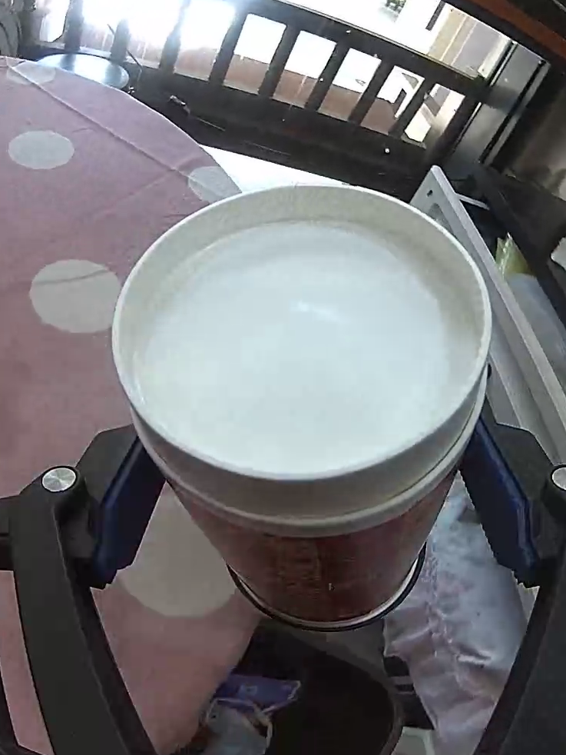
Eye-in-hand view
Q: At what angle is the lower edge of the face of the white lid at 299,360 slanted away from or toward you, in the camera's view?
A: Toward by 31°
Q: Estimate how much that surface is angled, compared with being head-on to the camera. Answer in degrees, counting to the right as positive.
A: -4
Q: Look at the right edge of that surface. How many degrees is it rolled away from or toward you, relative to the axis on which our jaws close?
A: Toward by 2°
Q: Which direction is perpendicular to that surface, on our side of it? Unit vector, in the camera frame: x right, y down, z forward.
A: (-0.10, -0.48, -0.87)
